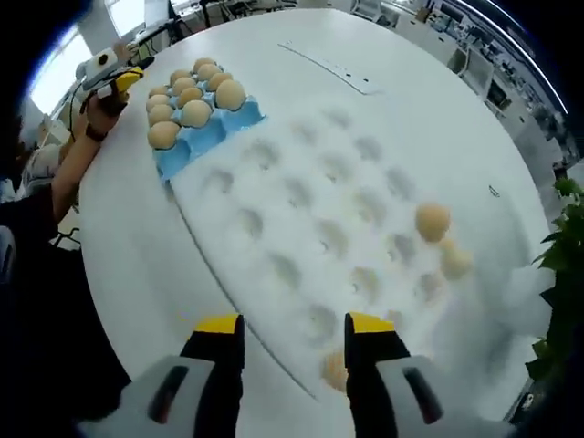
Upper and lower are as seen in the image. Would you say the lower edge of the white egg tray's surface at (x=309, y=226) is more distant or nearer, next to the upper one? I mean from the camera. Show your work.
Normal (right, down, forward): [0.00, -0.28, -0.96]
Result: nearer

